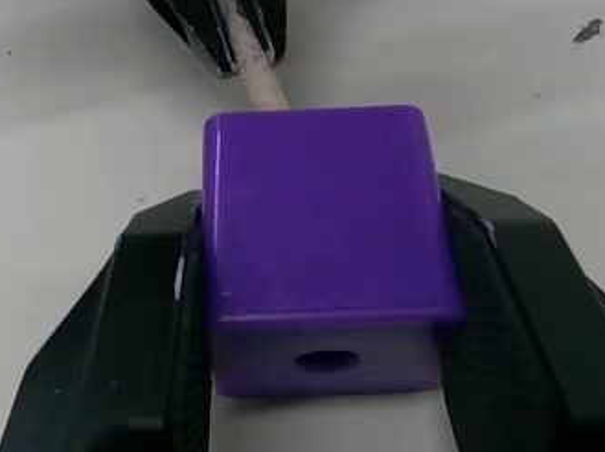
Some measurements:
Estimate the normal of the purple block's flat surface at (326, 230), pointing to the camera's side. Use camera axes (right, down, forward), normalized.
x=0.04, y=-0.46, z=-0.89
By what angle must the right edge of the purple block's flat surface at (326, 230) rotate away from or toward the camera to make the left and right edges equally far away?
Turn it toward the camera by 5°.
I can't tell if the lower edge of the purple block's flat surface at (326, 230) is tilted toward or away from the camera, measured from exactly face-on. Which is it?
Toward.
